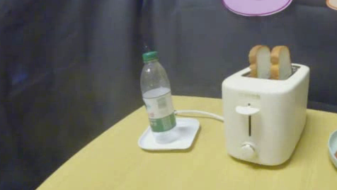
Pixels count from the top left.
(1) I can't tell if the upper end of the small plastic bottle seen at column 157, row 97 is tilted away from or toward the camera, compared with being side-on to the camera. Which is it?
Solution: toward the camera
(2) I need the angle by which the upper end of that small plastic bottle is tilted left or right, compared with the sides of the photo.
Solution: 12° left
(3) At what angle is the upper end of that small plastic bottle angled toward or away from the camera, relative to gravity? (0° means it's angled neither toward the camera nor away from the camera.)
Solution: 6° away from the camera
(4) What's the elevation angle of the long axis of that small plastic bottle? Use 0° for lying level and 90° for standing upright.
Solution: 84°
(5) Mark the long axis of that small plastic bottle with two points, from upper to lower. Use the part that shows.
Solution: column 149, row 51 and column 169, row 142
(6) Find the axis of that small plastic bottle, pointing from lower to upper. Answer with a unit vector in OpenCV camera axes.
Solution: x=-0.20, y=-0.95, z=-0.24
